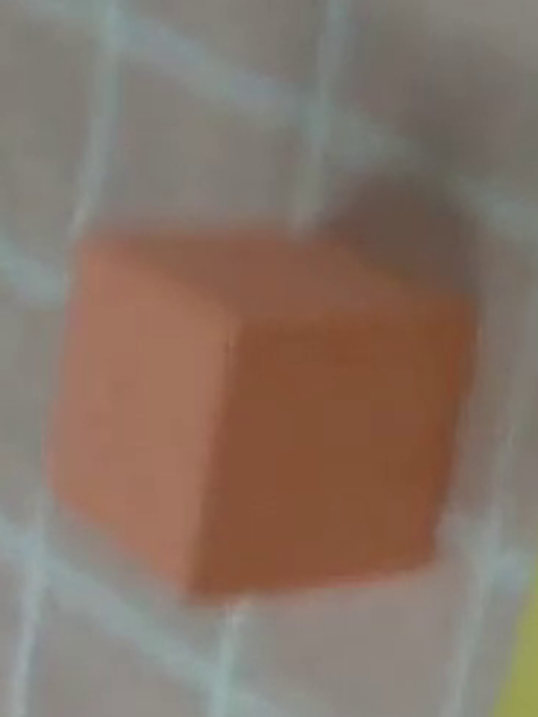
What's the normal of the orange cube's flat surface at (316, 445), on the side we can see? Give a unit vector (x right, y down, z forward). x=0.53, y=0.37, z=-0.76
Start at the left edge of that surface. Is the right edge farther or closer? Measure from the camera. farther
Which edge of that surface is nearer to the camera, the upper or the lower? the upper edge
